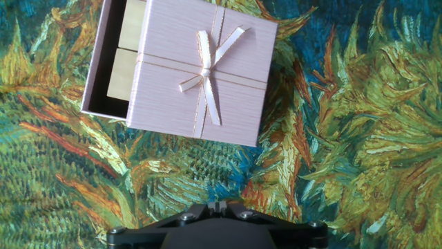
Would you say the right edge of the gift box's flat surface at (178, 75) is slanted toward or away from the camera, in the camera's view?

Away.

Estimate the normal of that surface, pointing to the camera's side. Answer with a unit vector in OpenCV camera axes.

[0.31, 0.07, -0.95]

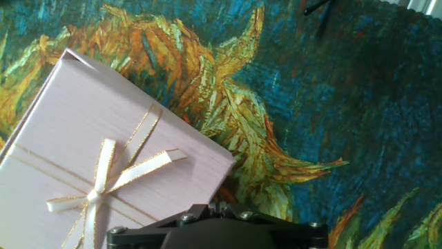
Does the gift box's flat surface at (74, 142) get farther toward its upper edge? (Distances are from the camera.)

No.

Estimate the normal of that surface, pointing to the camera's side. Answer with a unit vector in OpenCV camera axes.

[0.05, 0.13, -0.99]

